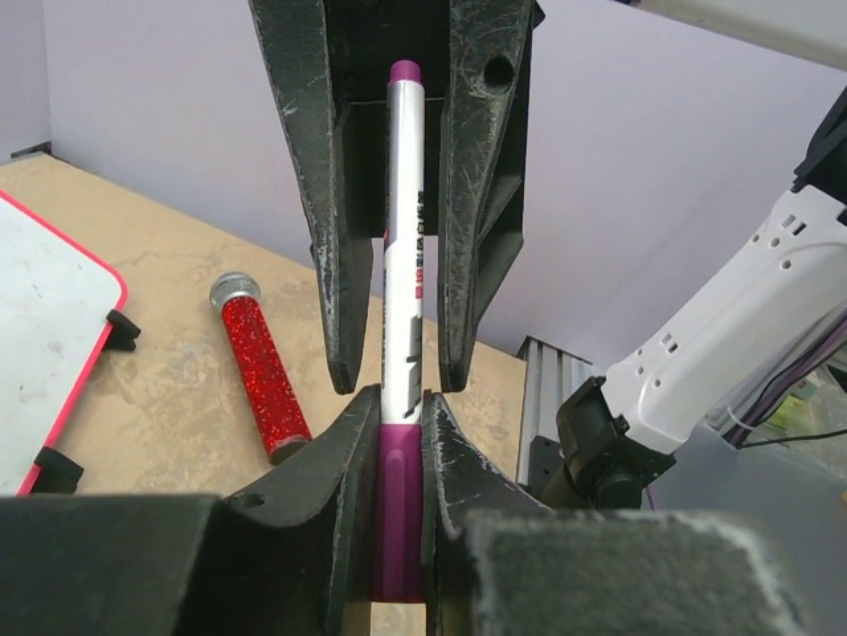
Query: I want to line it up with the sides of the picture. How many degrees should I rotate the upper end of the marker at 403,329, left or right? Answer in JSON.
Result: {"turn": "left", "degrees": 1}
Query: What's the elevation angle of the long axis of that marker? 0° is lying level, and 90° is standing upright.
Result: 38 deg
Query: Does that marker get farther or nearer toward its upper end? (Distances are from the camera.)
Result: farther
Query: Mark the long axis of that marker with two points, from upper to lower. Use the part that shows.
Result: 408,61 and 398,601
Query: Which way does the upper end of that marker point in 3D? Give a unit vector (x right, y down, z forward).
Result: [0.01, -0.97, 0.26]
